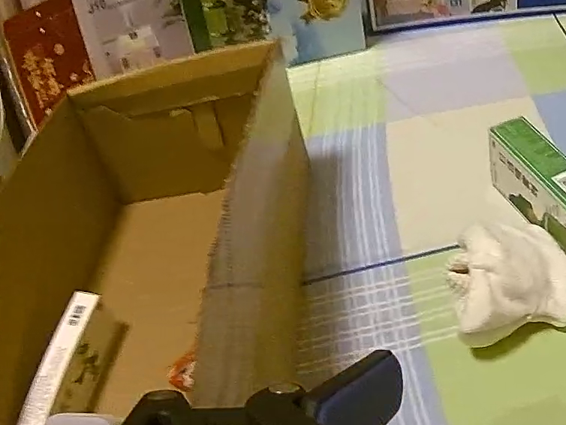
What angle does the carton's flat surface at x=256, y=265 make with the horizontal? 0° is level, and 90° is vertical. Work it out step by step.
Normal (right, down, forward): (0.96, -0.13, -0.25)
Up: (-0.29, -0.73, -0.63)
Result: 89 deg.
